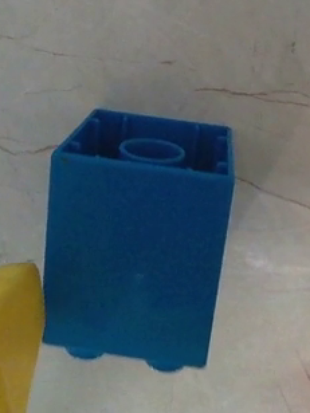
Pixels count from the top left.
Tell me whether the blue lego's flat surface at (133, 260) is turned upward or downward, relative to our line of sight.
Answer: down
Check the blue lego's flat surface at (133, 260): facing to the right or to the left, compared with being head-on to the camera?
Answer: left
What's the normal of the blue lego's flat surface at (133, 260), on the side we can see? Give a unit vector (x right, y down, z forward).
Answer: (-0.10, 0.38, -0.92)
